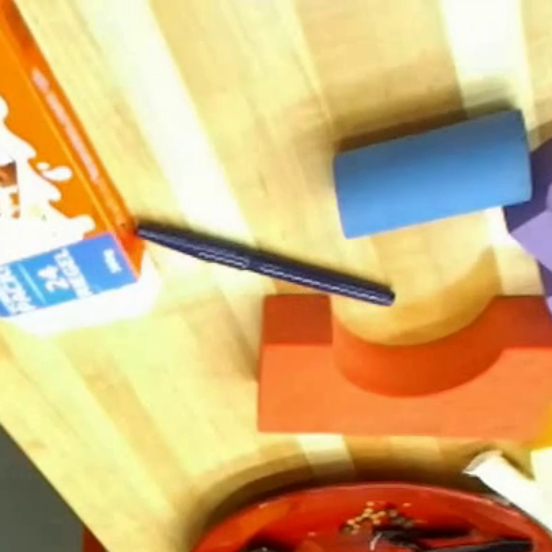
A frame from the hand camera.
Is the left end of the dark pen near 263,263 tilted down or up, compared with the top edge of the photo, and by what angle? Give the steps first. Ends: left 136,229; right 395,299
Result: Up by 15 degrees.
